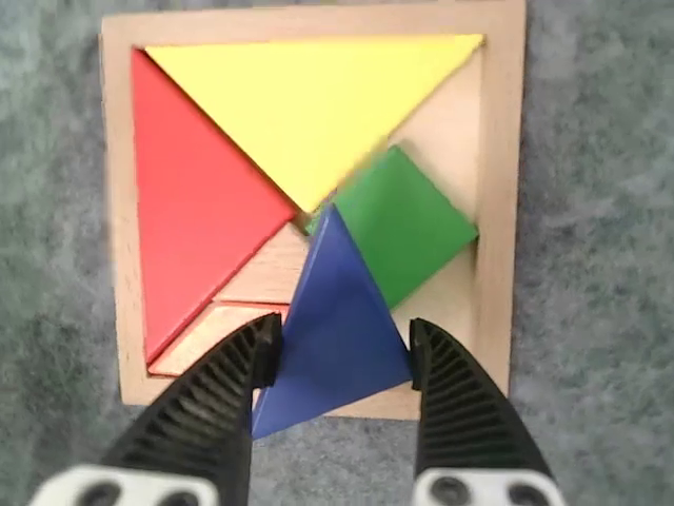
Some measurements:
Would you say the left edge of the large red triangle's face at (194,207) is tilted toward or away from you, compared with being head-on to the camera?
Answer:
Away
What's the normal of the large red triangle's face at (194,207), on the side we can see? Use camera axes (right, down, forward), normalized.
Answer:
(-0.20, 0.10, -0.98)
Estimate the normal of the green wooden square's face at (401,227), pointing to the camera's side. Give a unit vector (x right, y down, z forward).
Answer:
(-0.12, 0.12, -0.98)
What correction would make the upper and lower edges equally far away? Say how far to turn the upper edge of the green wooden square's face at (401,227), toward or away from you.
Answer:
Turn it away from me by 4 deg
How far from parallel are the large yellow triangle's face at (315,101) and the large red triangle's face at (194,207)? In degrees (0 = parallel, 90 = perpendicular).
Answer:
2 deg
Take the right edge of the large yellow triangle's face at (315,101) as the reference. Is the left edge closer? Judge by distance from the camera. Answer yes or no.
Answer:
No
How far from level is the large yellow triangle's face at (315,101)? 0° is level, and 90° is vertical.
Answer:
2 deg
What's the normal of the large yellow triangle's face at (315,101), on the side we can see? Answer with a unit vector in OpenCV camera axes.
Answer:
(-0.17, 0.11, -0.98)
